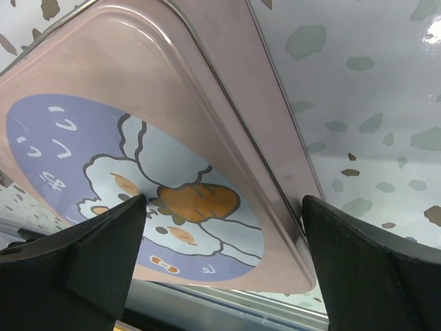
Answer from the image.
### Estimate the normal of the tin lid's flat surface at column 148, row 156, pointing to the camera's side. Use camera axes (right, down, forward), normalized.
(-0.36, 0.65, -0.67)

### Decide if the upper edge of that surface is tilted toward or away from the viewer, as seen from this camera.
Toward the viewer.

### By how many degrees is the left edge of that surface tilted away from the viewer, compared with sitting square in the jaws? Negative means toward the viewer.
20

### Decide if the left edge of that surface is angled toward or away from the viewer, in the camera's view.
Away from the viewer.

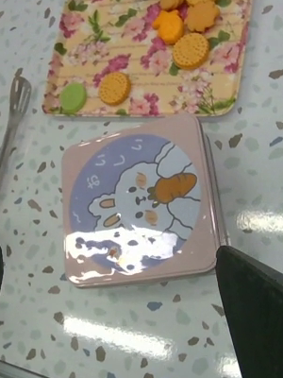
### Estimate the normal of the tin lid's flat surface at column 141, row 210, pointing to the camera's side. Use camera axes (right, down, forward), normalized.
(-0.37, -0.28, -0.89)

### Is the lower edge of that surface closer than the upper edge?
Yes.

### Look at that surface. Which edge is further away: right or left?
The left edge.

